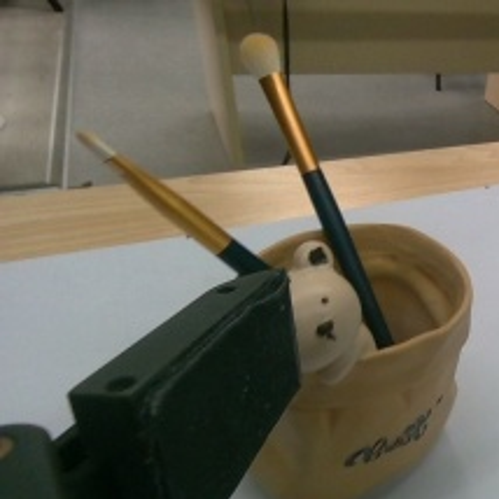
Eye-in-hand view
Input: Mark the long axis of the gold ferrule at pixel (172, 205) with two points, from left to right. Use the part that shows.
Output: (113, 158) and (224, 248)
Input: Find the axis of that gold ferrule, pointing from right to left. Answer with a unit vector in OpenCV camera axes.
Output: x=-0.73, y=-0.67, z=-0.16
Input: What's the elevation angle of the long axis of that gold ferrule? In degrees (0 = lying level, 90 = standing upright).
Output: 45°
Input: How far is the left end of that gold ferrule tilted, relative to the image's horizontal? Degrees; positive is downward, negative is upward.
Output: -39
